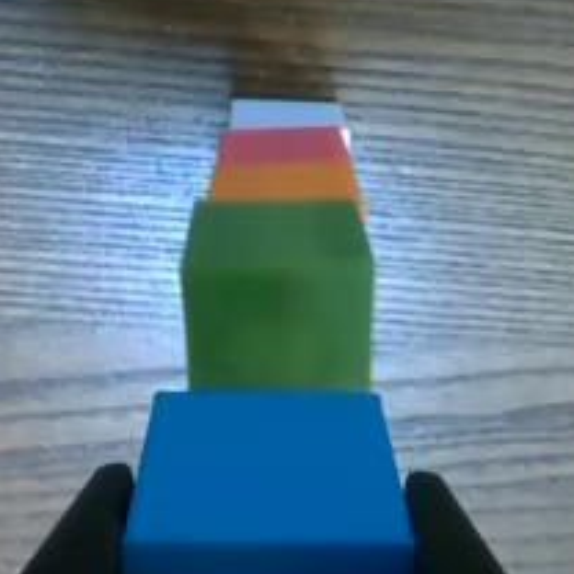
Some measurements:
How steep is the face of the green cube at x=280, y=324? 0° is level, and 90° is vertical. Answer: 7 degrees
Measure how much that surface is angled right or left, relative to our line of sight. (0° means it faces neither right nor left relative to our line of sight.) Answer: 5 degrees right
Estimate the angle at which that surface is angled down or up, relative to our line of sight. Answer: 19 degrees down
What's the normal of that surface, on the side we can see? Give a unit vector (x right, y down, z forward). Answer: (0.09, 0.29, -0.95)
